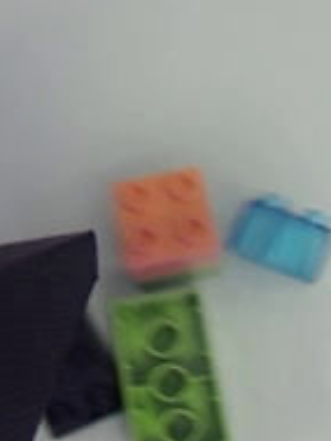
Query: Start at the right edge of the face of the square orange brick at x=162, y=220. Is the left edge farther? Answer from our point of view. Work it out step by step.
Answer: Normal (right, down, forward): (-0.16, -0.35, -0.92)
Result: yes
